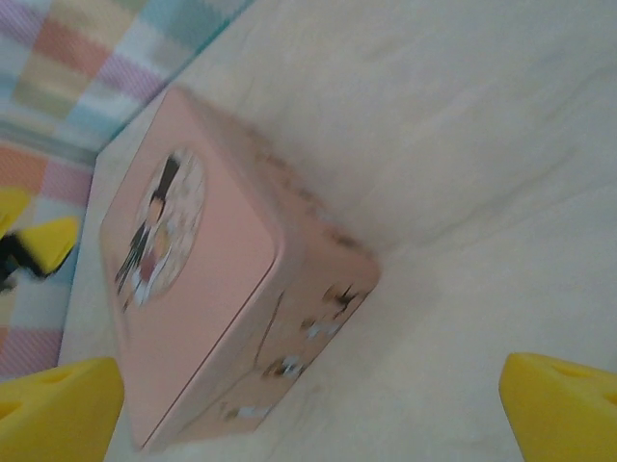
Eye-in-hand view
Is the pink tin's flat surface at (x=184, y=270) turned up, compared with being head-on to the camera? yes
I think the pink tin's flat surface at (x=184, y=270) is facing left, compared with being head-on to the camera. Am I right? yes
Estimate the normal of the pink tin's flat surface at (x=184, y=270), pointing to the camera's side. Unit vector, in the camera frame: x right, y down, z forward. x=-0.69, y=-0.23, z=-0.69
